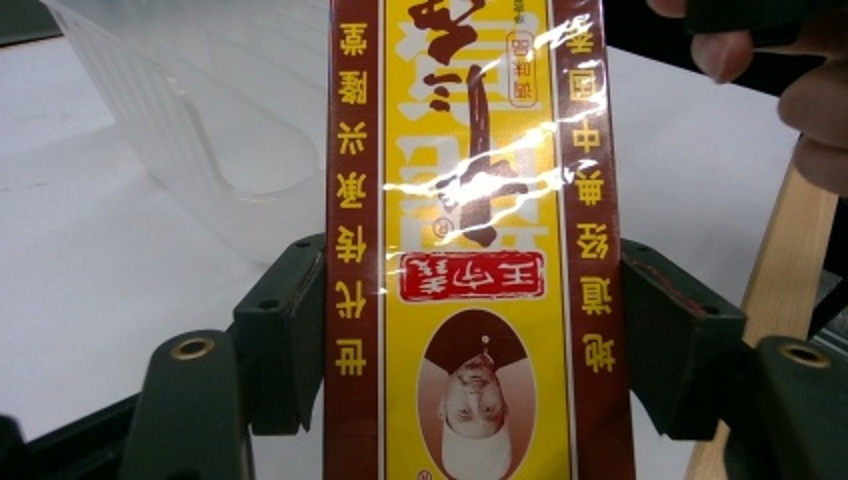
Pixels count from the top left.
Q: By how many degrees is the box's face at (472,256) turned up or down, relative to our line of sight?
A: 4° up.
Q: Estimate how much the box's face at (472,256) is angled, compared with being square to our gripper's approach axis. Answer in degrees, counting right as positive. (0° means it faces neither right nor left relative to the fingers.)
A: -1
